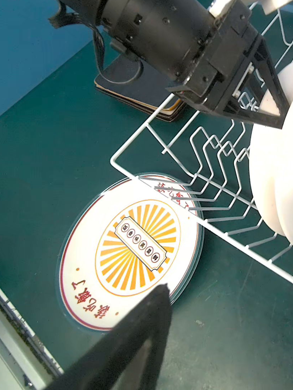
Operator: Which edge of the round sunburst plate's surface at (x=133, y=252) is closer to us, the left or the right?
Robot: the right edge
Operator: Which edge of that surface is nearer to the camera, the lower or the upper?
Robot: the lower edge
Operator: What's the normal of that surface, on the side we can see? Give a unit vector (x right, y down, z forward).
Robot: x=-0.51, y=-0.38, z=-0.77
